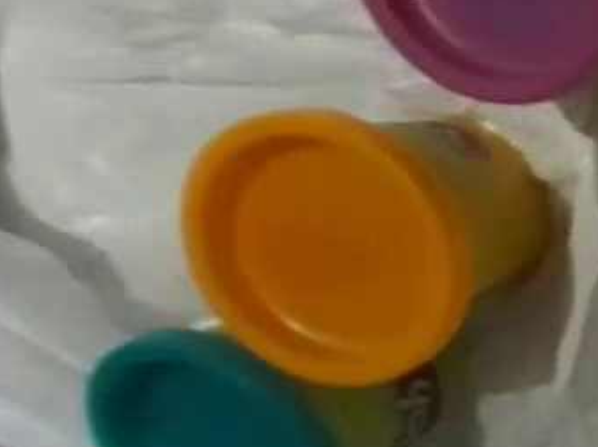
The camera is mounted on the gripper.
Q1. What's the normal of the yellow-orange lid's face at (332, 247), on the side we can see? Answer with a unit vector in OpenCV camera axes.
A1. (-0.57, 0.17, -0.81)

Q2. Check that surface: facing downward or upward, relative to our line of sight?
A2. Down

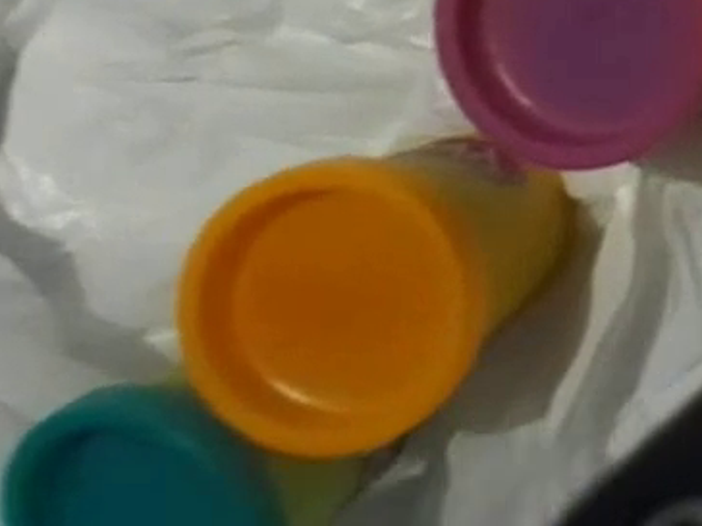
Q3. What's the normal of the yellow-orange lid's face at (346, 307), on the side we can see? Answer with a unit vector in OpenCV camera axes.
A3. (-0.55, 0.22, -0.81)

